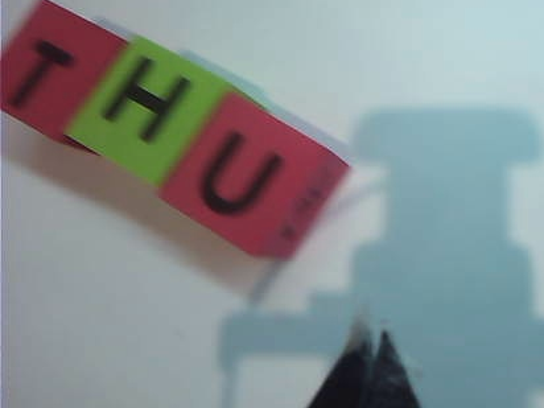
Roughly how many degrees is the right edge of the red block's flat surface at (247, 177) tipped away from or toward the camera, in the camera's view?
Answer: toward the camera by 21°
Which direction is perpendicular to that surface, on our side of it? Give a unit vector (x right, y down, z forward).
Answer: [-0.32, -0.08, -0.94]
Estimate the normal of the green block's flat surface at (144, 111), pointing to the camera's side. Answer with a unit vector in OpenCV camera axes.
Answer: [-0.33, -0.11, -0.94]
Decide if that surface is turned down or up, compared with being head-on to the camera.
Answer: up
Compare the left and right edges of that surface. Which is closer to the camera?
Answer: the right edge
